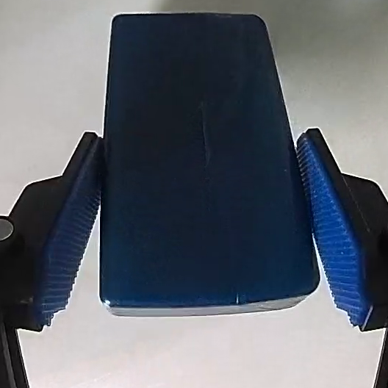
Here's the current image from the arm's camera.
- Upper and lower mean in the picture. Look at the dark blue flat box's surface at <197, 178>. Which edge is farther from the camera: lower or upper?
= upper
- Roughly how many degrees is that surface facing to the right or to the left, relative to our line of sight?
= 4° right
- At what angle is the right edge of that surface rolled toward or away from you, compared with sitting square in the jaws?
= 4° away
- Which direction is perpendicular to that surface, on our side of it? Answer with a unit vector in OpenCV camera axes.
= (0.06, -0.42, -0.90)
